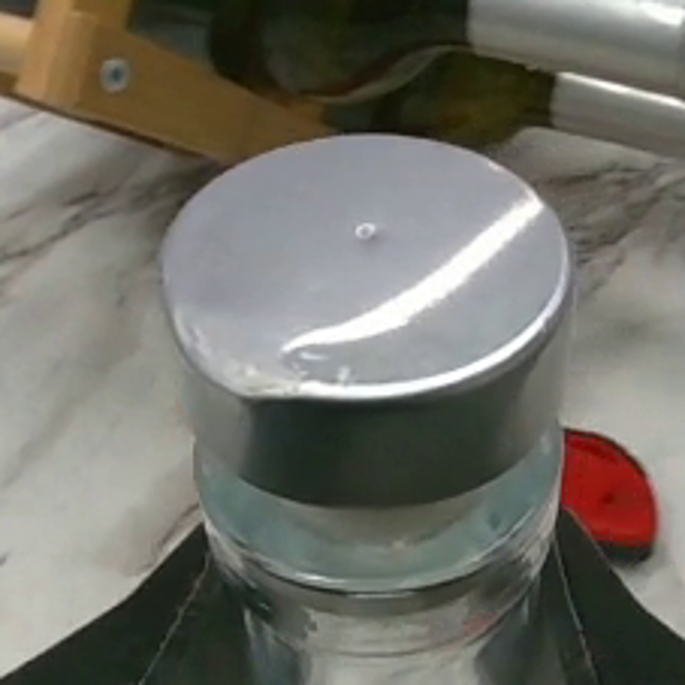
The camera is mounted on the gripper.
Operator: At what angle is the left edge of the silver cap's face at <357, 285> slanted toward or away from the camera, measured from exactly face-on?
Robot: 6° away from the camera
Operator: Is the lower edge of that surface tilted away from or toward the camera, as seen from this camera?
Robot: toward the camera
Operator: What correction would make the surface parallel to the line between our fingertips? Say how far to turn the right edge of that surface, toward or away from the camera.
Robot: turn it 1° away from the camera
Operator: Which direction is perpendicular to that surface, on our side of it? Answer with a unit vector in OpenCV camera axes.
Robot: (-0.08, -0.69, -0.72)
